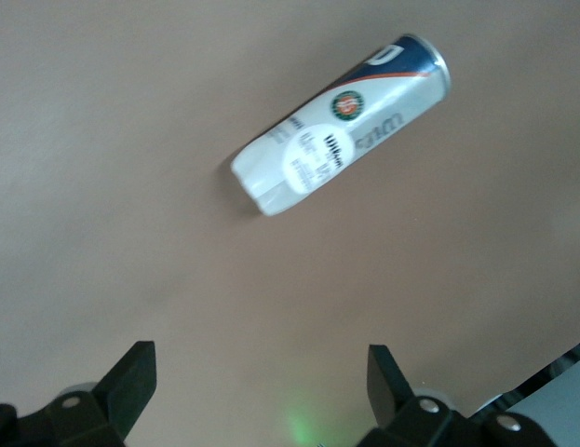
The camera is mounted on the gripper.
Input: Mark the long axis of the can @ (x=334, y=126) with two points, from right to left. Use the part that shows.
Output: (x=436, y=49) and (x=247, y=193)
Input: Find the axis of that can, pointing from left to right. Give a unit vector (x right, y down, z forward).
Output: x=0.80, y=-0.60, z=-0.02
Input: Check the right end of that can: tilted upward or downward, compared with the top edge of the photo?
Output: up
